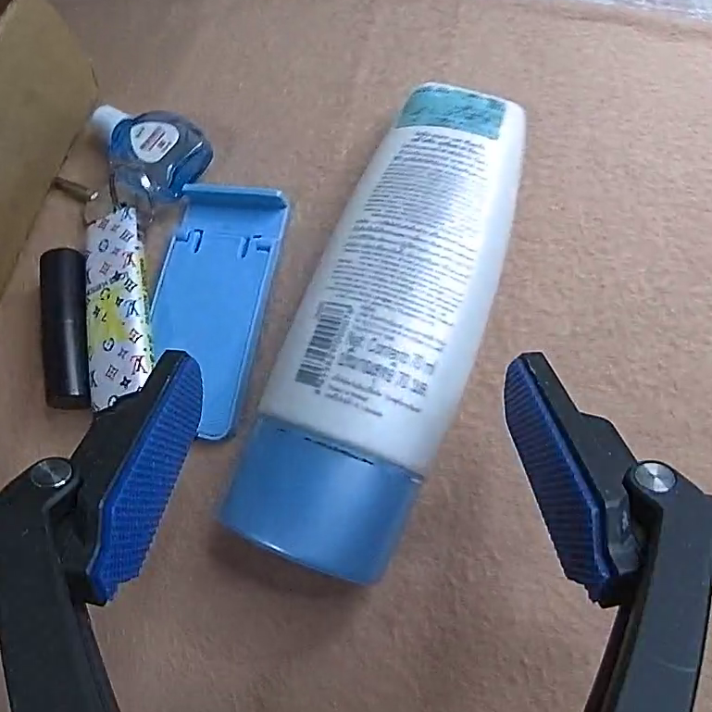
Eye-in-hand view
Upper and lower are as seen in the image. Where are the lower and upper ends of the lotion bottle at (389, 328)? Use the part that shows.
(291, 563) and (476, 88)
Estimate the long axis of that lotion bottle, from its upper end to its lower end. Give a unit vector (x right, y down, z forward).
[-0.36, 0.90, -0.25]
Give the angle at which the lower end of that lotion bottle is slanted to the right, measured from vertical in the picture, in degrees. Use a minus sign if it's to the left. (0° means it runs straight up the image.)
-21
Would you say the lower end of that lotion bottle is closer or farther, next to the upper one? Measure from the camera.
Closer
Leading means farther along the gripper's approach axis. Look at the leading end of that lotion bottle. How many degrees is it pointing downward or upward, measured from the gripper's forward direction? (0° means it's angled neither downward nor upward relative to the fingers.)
Up by 46°
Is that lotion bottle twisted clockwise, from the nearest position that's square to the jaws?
Yes
